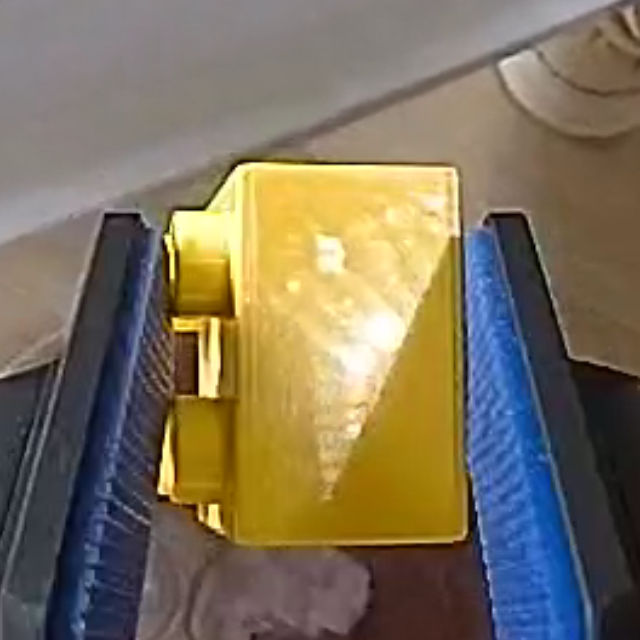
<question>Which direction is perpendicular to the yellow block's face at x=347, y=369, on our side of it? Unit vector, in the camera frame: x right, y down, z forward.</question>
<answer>[0.14, -0.03, -0.99]</answer>
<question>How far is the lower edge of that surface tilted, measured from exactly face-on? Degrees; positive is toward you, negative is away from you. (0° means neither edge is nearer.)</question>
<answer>0</answer>
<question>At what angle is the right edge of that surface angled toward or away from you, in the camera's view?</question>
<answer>Away by 9 degrees.</answer>
